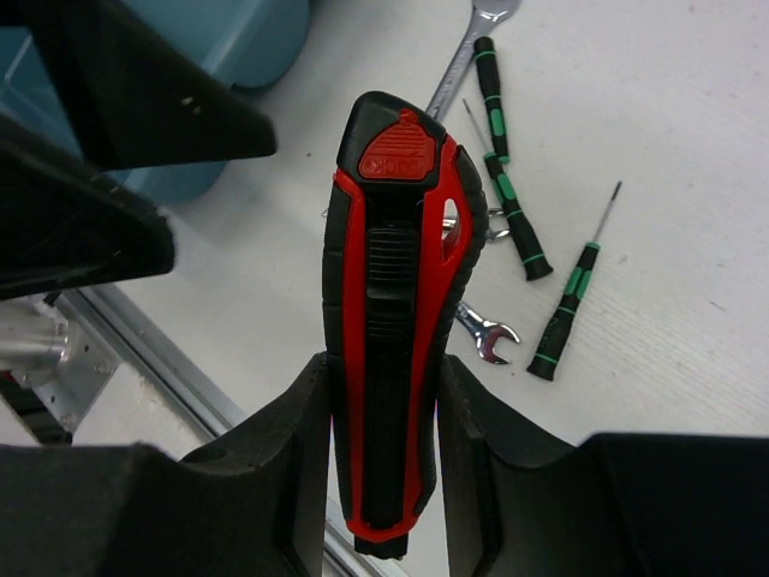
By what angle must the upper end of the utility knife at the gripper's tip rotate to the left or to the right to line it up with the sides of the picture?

turn it 4 degrees left

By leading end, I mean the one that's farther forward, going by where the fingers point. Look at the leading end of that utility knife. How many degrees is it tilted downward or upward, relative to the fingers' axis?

66 degrees up

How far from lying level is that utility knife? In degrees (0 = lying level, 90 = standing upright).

30 degrees

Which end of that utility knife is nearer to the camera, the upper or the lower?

upper

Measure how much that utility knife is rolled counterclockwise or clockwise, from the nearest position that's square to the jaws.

4 degrees CW

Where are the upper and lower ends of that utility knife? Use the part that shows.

407,93 and 375,558

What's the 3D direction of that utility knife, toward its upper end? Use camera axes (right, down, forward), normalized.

x=0.06, y=-0.91, z=-0.41

